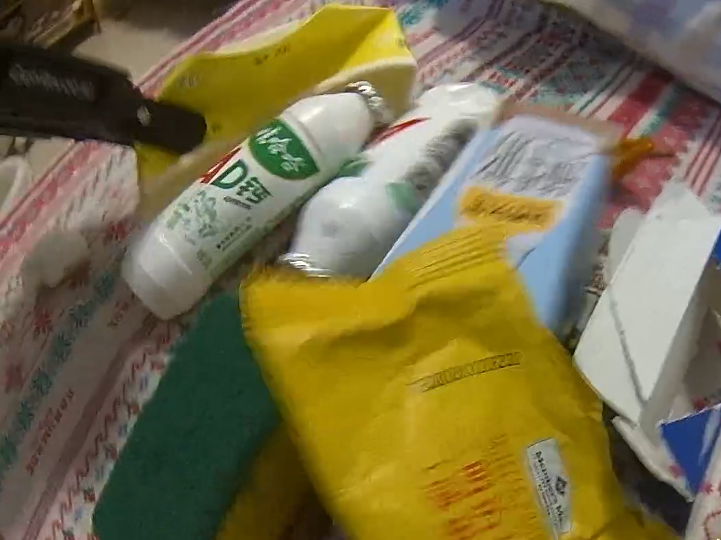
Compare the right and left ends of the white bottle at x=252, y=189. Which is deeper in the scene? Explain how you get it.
Ends: right x=379, y=96; left x=141, y=300
Axis, left to right (right, down, forward): [0.69, -0.66, 0.31]
Result: right
